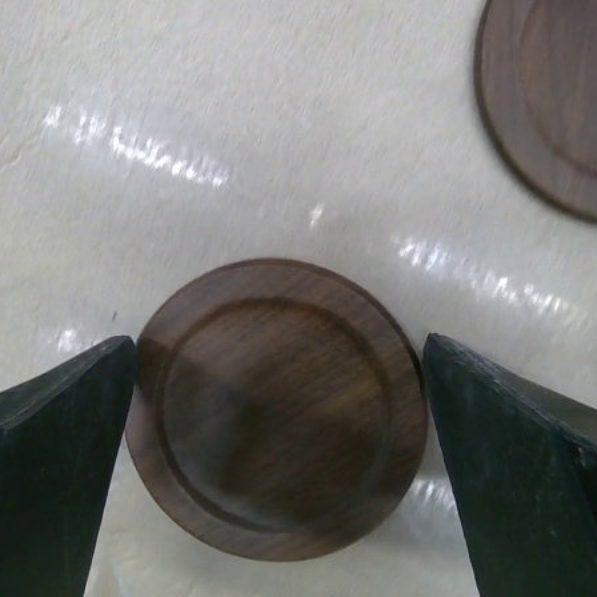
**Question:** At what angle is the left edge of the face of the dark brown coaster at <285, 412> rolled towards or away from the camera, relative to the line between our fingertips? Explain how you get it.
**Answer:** Normal (right, down, forward): (-0.07, 0.08, -0.99)
Line between the fingertips: (1.00, 0.00, 0.03)
Result: 5° away from the camera.

